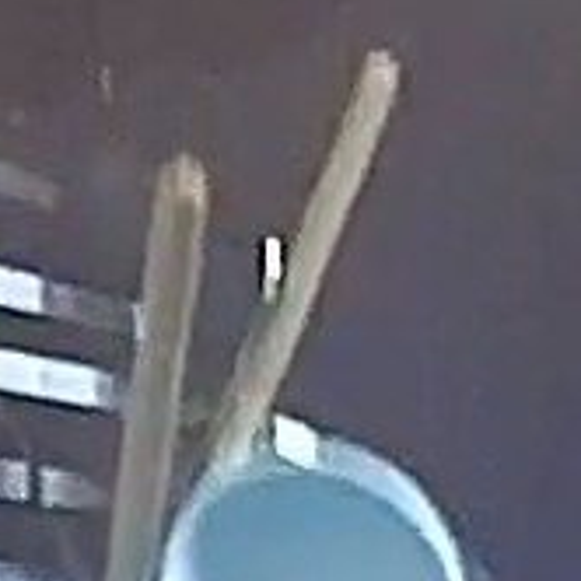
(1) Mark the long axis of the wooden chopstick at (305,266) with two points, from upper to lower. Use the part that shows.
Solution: (389,54) and (220,481)
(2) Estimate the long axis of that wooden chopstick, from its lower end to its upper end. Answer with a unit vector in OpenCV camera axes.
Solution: x=0.37, y=-0.93, z=-0.06
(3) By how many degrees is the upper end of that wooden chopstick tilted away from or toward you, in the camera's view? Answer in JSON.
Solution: {"direction": "toward", "degrees": 3}
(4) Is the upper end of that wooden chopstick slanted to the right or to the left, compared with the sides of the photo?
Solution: Right.
